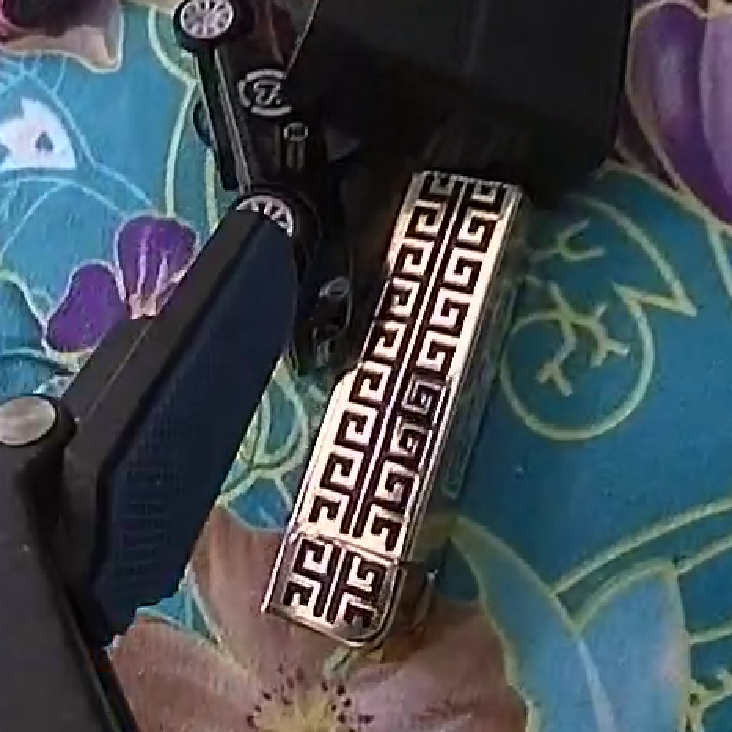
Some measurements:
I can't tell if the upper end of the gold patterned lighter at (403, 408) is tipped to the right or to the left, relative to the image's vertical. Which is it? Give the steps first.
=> Ends: upper (487, 178); lower (321, 635)
Result: to the right
